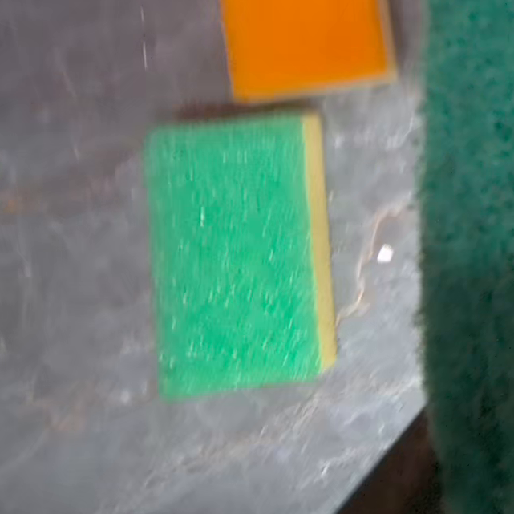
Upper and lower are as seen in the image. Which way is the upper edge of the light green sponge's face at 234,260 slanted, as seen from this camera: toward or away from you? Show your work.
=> Normal (right, down, forward): x=-0.48, y=0.18, z=-0.86
Result: toward
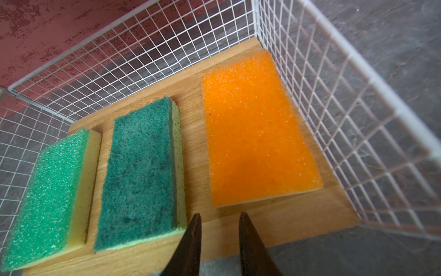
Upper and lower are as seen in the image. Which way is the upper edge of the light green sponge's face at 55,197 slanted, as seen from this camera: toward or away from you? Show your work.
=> Normal (right, down, forward): x=-0.30, y=-0.39, z=-0.87
Result: away
